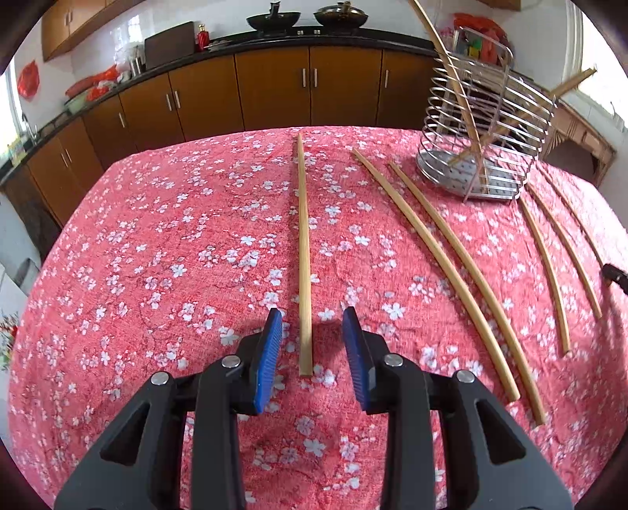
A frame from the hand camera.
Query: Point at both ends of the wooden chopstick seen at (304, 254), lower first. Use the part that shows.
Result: (307, 376) and (301, 133)
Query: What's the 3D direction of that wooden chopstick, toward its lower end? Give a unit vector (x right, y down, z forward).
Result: (0.04, 0.77, -0.63)
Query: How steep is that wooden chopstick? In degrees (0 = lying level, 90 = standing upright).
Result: 1 degree
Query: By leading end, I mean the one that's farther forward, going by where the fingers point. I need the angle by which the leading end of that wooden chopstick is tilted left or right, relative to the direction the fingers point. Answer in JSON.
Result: {"direction": "left", "degrees": 3}
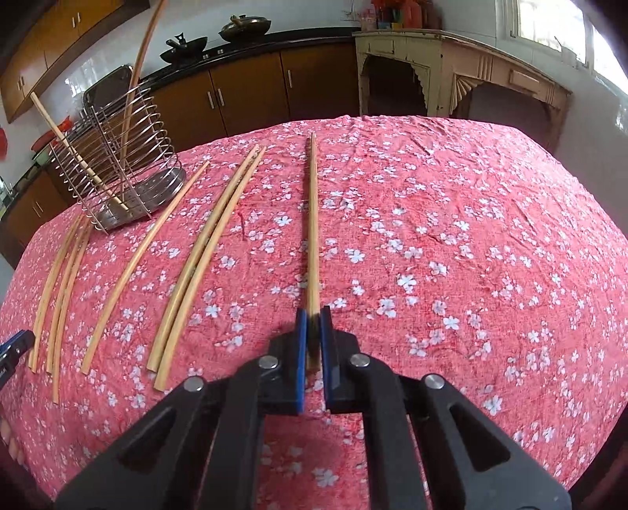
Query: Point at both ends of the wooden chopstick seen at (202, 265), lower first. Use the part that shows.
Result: (159, 390) and (265, 146)
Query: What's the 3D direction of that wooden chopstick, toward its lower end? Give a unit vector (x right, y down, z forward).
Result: (-0.12, 0.78, -0.61)
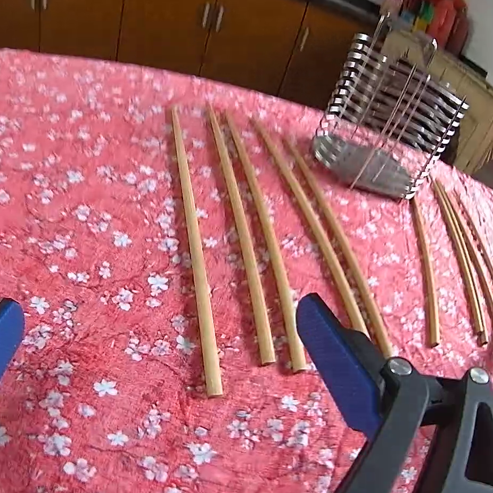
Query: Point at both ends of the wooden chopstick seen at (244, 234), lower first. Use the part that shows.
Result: (269, 363) and (210, 105)
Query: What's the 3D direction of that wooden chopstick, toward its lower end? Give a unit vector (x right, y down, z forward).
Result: (0.18, 0.79, -0.59)
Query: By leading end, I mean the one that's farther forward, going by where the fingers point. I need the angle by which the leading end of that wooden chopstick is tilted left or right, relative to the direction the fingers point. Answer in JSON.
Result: {"direction": "none", "degrees": 0}
